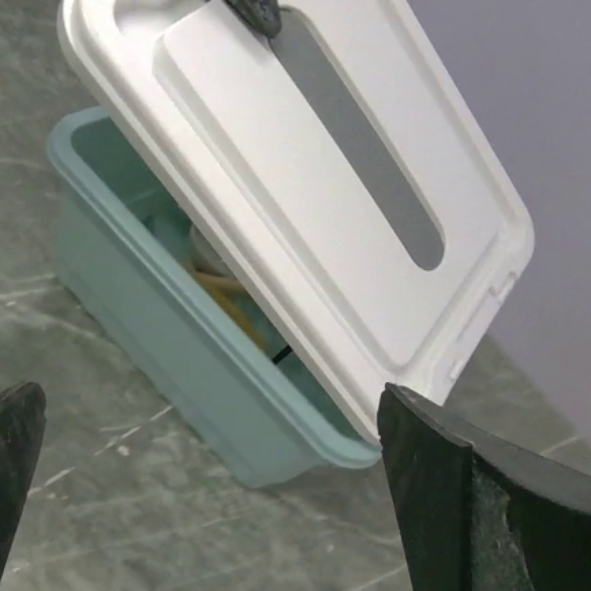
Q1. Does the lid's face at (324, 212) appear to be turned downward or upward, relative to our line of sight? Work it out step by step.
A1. Normal (right, down, forward): [0.63, -0.16, -0.76]
Result: up

